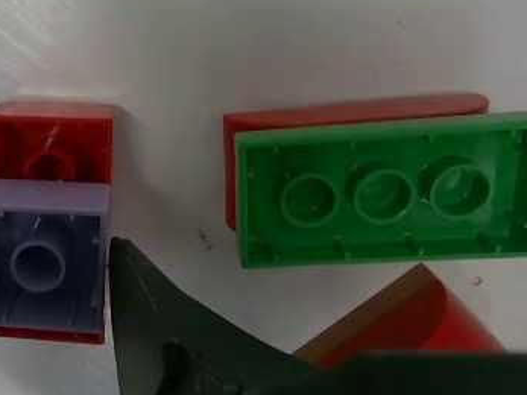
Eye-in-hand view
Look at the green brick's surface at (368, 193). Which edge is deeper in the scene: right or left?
the right edge
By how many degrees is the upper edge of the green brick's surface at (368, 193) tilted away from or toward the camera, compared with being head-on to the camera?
24° toward the camera
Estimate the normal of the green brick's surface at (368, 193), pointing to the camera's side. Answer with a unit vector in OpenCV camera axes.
x=0.16, y=0.39, z=-0.91
